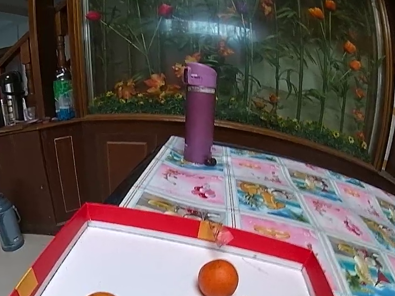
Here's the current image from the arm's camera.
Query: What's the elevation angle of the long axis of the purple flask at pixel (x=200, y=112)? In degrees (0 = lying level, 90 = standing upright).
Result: 87°
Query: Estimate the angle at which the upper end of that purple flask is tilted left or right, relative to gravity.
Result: 3° left
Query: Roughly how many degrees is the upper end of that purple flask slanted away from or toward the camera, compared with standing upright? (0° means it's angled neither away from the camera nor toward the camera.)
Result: 1° toward the camera
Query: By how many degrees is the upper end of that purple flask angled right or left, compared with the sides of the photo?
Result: 2° right
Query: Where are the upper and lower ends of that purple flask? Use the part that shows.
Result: (x=200, y=62) and (x=197, y=164)
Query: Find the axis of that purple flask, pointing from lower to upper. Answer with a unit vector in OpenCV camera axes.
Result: (0.09, -0.97, -0.24)
